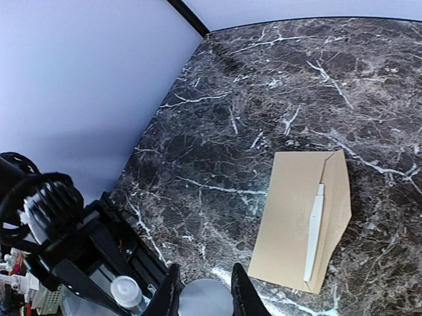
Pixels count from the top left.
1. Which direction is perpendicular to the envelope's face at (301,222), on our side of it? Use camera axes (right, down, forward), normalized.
x=-0.60, y=-0.41, z=-0.68
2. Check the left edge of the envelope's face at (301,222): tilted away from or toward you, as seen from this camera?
away from me
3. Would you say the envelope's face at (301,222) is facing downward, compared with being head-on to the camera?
no
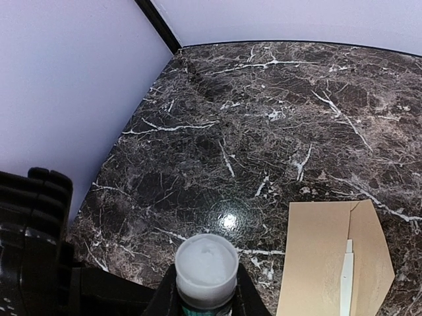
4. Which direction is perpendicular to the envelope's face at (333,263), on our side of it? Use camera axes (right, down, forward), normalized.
x=-0.43, y=-0.48, z=-0.77
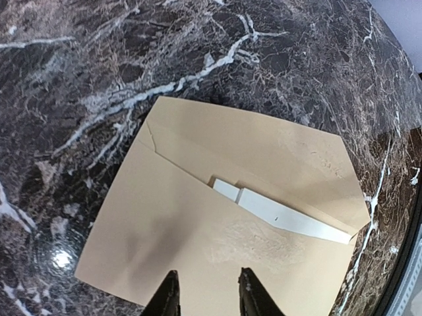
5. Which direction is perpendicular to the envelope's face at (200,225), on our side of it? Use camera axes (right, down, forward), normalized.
x=0.29, y=-0.13, z=-0.95
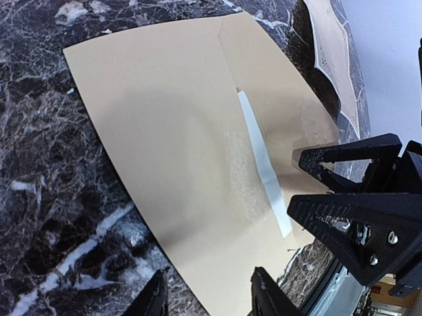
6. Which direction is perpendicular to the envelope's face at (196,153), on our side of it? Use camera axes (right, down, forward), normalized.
x=0.64, y=0.01, z=-0.77
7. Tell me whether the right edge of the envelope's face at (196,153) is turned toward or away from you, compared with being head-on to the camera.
away from me
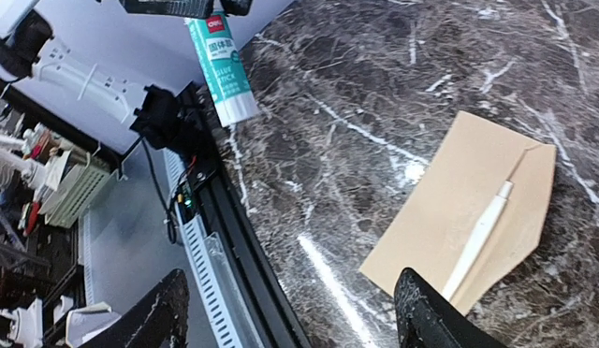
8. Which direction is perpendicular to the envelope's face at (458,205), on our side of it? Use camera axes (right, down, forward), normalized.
x=-0.52, y=-0.39, z=-0.76
